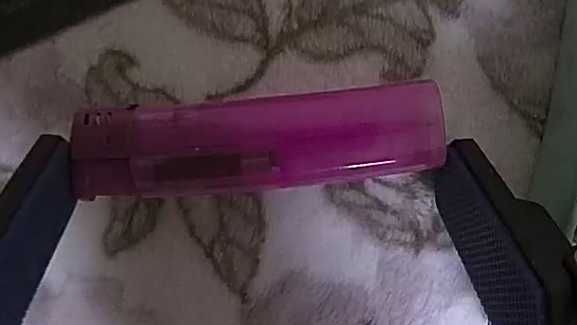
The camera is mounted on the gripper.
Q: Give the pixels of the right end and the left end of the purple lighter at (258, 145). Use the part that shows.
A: (444, 124) and (70, 155)
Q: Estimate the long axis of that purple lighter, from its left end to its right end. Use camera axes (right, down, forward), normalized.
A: (1.00, -0.09, 0.01)
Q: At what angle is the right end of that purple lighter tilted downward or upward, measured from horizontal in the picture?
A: 5° up
